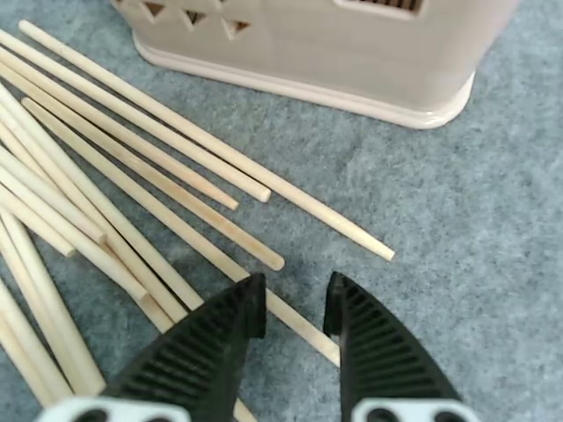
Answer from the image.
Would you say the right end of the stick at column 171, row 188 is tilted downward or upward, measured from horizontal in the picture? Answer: downward
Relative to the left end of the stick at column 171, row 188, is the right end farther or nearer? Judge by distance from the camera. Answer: nearer
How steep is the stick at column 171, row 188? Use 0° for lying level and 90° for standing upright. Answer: 1 deg
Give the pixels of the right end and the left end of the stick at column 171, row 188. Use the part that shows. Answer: column 282, row 267 and column 35, row 92
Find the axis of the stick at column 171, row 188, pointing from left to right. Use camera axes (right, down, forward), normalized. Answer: x=0.81, y=0.55, z=-0.21
